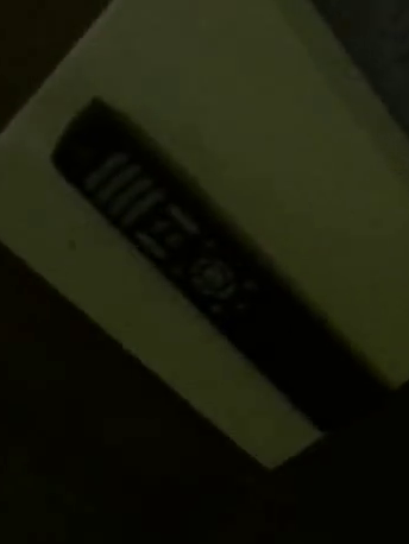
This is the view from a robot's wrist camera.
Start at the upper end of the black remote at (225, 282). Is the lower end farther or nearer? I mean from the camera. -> farther
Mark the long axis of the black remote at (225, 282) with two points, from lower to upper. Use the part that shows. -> (358, 419) and (67, 122)
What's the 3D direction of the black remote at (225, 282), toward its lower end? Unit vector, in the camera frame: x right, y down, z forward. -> x=0.67, y=0.73, z=0.13
